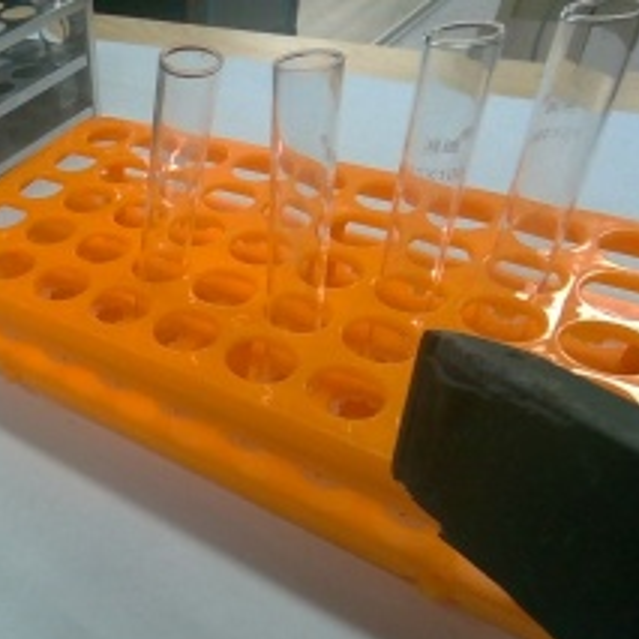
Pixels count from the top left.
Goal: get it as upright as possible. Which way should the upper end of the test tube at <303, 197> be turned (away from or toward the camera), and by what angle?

turn it 1 deg away from the camera

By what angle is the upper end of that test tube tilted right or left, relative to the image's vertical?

3 deg right

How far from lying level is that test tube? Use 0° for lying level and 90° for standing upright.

84 deg

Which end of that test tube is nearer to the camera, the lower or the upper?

the upper end

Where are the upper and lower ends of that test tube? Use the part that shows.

<310, 50> and <296, 331>

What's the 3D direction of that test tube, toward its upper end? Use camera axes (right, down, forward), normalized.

[0.05, -0.74, -0.67]

